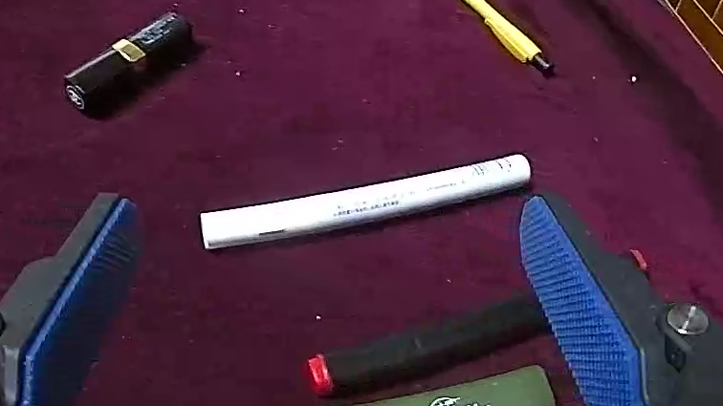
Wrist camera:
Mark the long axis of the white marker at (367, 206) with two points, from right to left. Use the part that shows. (531, 167) and (201, 236)
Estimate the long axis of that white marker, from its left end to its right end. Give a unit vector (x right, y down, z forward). [0.94, -0.19, 0.27]
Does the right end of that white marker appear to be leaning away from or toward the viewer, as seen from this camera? Away
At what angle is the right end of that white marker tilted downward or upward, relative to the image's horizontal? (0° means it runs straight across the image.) 12° up
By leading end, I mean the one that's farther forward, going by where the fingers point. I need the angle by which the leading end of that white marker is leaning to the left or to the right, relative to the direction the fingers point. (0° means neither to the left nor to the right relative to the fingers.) 74° right
